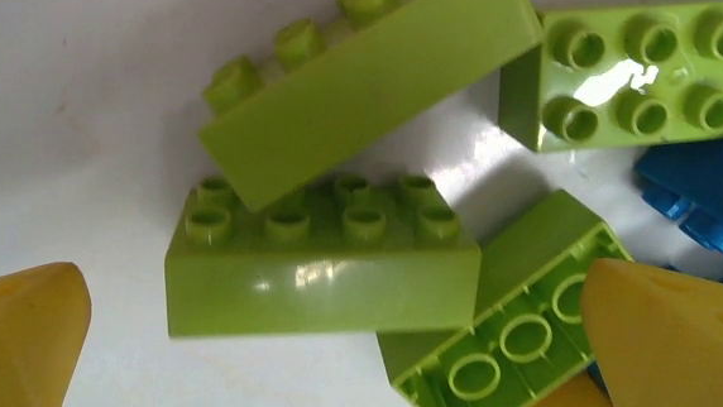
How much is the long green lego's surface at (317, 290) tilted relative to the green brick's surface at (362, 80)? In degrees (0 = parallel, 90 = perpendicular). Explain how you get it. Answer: Normal (right, down, forward): [0.17, 0.45, -0.88]
Other normal: [0.16, 0.44, -0.88]
Result: 1 degree
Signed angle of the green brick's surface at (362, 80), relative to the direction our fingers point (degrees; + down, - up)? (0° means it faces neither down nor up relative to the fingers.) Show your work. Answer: Normal (right, down, forward): [0.16, 0.44, -0.88]
Fingers: [-0.05, -0.60, 0.80]
Result: -10
